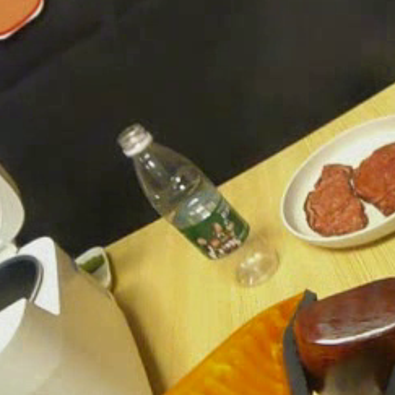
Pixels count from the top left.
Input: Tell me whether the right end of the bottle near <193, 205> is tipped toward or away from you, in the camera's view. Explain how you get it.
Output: Ends: right <268, 276>; left <122, 131>
Axis, left to right (right, down, forward): [0.62, 0.71, 0.33]
Result: Away
